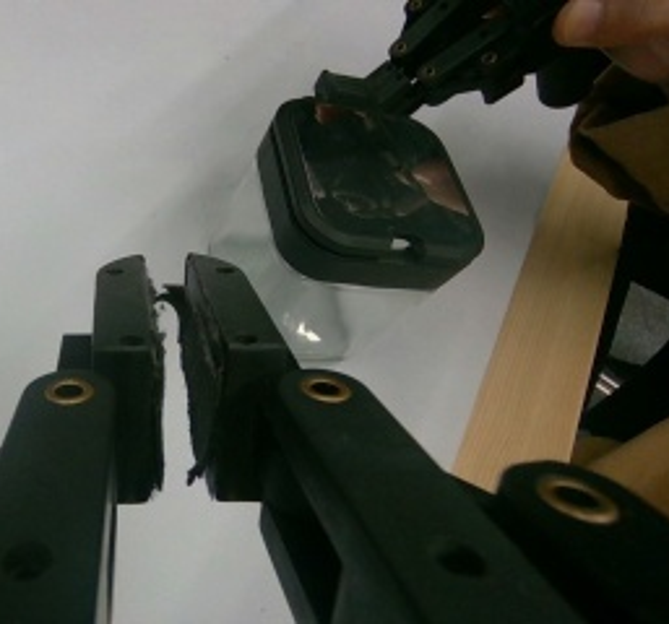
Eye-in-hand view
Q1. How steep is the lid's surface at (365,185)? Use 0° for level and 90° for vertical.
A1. 1 degree

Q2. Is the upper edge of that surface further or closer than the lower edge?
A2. Further

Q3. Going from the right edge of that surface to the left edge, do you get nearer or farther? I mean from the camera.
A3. Nearer

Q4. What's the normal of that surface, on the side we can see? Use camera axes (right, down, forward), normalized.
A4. x=0.49, y=-0.49, z=-0.72

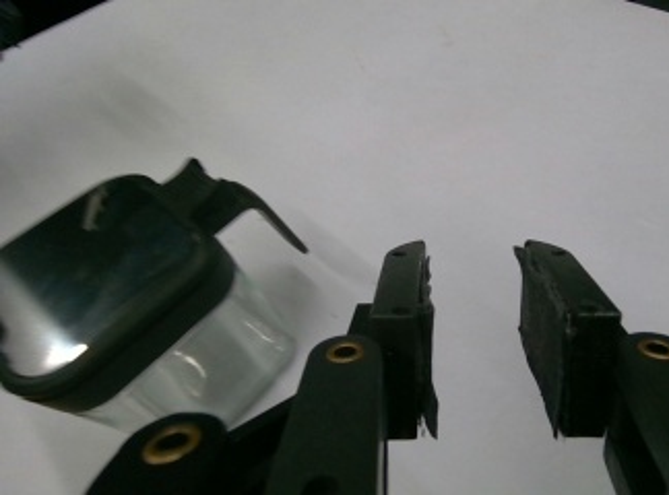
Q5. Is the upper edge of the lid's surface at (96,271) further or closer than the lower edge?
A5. Further

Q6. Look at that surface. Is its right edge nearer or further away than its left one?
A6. Nearer

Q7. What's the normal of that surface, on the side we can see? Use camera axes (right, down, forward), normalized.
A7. x=-0.27, y=-0.54, z=-0.80

